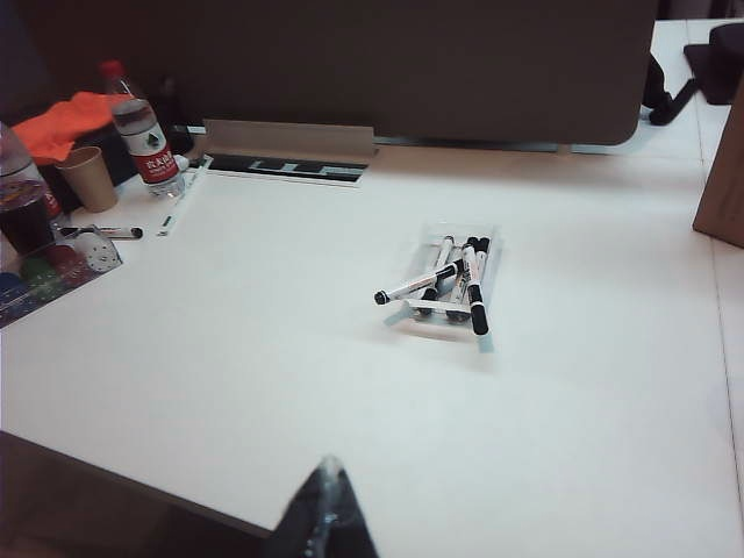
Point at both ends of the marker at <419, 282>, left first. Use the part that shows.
<375, 301> and <464, 263>

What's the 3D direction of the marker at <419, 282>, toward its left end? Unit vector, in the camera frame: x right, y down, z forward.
(-0.83, 0.34, -0.45)

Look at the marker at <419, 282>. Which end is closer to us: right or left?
left

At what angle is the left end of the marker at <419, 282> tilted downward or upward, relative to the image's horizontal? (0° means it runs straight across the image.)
down by 23°

